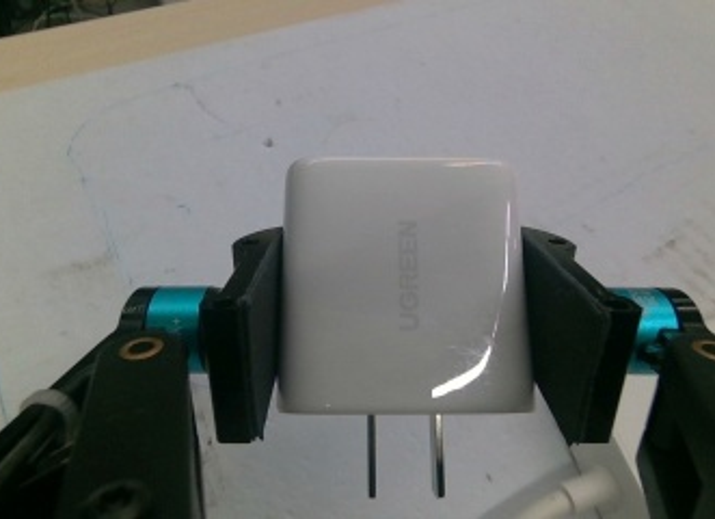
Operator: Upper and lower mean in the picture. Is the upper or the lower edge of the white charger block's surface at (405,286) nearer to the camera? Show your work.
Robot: Normal (right, down, forward): [0.00, -0.20, -0.98]
Result: lower
